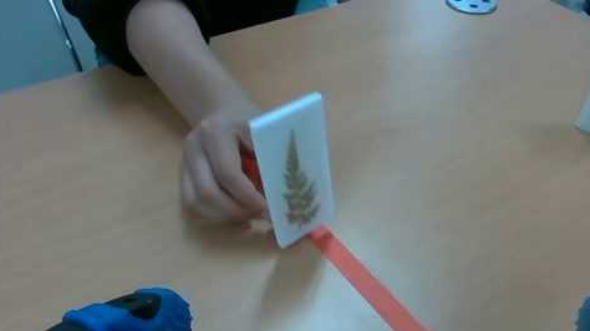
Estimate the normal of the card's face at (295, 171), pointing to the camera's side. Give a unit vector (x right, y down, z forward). x=0.56, y=0.44, z=-0.70
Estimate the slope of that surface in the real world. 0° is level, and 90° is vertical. 84°
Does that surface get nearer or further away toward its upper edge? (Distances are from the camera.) nearer
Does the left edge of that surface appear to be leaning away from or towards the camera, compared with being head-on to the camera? towards
